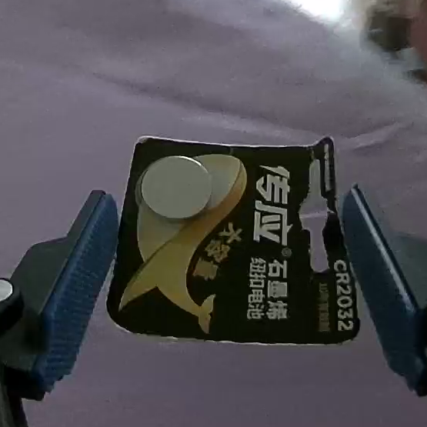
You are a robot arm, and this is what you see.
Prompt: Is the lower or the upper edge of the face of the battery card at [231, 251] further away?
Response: upper

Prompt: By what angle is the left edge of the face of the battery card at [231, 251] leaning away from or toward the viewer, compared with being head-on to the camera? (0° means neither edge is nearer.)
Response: toward by 4 deg

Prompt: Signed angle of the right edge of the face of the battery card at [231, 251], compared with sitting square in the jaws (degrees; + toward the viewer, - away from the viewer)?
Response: -3

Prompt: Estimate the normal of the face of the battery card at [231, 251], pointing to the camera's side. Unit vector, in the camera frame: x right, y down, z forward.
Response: x=0.03, y=-0.41, z=-0.91

